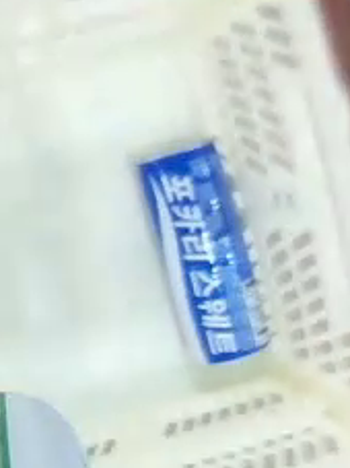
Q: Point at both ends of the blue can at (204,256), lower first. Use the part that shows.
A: (236,362) and (169,151)
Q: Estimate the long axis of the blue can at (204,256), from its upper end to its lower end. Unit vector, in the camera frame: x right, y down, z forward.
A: [0.31, 0.95, 0.07]
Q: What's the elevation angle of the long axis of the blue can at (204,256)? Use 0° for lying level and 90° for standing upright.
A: 2 degrees
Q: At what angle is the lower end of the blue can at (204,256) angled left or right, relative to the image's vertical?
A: right by 18 degrees
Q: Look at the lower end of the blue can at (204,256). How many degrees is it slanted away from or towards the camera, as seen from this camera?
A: away from the camera by 6 degrees
